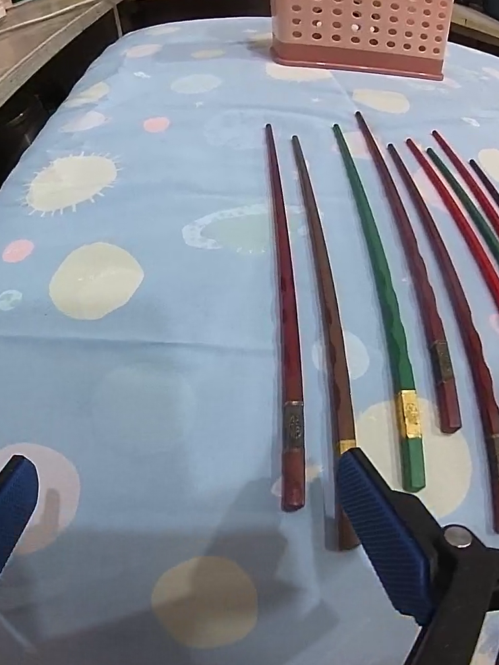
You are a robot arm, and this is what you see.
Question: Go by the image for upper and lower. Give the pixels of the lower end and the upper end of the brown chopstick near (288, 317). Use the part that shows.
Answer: (293, 511) and (267, 124)

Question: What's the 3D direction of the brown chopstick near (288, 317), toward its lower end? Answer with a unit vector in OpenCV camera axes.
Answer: x=0.00, y=0.85, z=-0.52

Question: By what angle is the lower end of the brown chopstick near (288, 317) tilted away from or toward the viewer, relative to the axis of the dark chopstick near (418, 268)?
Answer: 0°

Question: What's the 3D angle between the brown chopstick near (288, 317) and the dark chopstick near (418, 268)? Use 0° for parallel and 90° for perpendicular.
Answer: 1°

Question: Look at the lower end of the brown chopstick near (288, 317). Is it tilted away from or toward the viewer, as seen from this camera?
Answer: Toward the viewer

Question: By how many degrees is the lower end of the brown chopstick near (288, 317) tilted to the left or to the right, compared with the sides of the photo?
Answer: To the right by 4°

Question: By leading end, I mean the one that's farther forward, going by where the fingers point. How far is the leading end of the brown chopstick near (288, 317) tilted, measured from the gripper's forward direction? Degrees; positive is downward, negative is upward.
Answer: -45

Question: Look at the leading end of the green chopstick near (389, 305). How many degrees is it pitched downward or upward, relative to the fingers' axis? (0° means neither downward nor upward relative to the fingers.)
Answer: Upward by 44°

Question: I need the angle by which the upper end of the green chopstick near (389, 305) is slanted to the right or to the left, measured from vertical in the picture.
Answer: To the left by 12°

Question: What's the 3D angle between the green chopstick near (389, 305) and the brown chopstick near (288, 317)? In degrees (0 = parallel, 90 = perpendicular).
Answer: 1°

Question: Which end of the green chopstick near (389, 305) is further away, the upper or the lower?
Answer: The upper end

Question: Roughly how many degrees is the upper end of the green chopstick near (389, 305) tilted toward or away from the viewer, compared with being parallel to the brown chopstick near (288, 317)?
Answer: 0°

